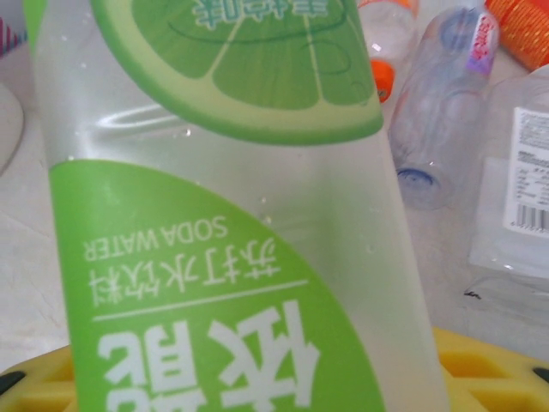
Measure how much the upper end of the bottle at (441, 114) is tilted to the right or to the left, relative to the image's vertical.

14° right

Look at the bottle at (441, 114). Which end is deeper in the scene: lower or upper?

upper

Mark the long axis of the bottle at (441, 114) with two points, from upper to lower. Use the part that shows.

(469, 2) and (418, 208)

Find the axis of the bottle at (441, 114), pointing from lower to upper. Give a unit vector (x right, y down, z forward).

x=0.35, y=-0.88, z=0.31

